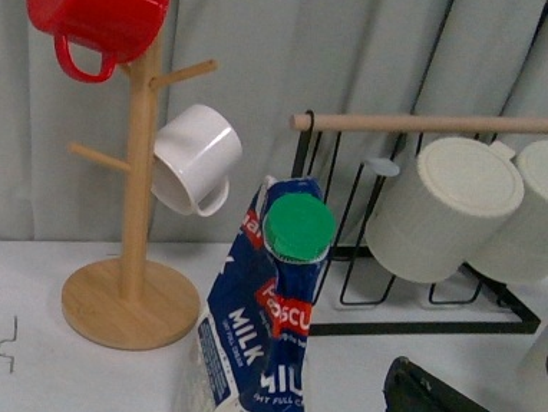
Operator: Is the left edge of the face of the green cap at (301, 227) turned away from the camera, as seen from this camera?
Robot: No
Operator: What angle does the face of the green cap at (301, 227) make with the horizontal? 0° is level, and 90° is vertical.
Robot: 28°
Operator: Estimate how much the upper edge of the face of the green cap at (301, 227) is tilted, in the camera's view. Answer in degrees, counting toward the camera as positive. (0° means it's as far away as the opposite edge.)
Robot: -34
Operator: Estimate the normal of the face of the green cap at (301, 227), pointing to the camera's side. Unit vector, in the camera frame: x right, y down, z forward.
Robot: x=0.17, y=-0.57, z=-0.80
